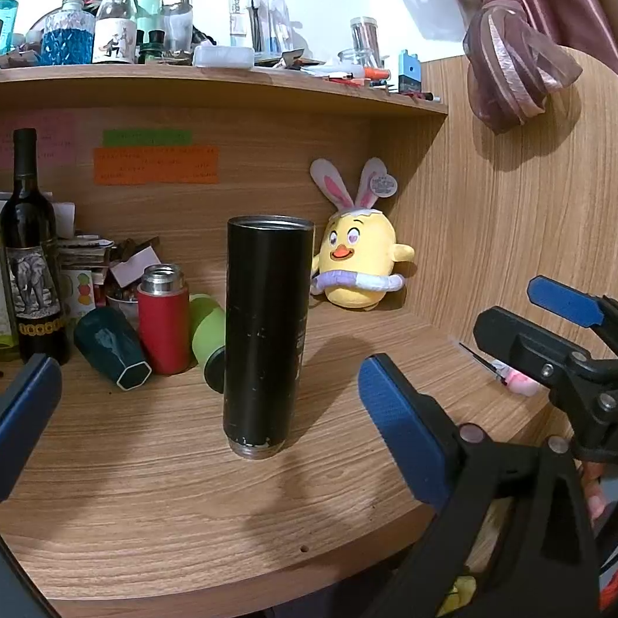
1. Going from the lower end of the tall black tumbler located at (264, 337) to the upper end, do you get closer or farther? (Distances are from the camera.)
closer
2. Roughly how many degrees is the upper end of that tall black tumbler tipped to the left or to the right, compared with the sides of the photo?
4° right
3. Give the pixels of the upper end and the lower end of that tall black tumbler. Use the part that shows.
(270, 214) and (252, 459)
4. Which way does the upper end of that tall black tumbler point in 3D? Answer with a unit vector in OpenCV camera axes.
x=0.09, y=-0.93, z=-0.37
